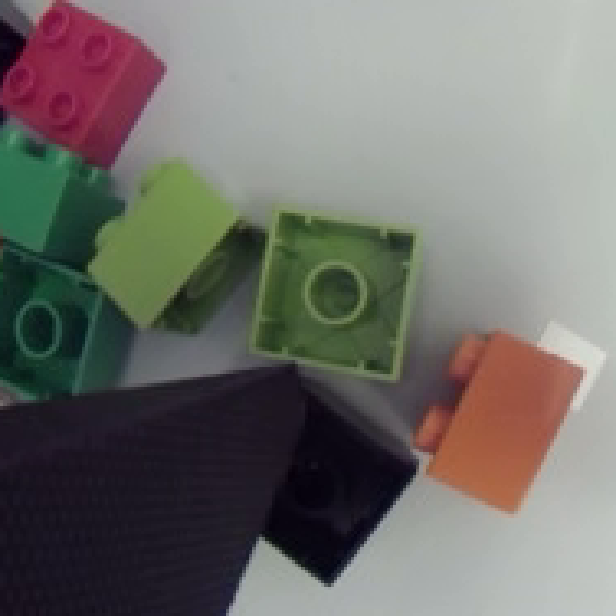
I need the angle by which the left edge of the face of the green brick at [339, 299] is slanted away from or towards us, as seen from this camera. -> away by 14 degrees
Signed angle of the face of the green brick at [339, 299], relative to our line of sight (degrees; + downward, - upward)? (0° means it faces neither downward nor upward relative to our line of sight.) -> -8
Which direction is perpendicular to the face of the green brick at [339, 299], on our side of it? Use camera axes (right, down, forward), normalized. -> x=-0.28, y=-0.13, z=-0.95
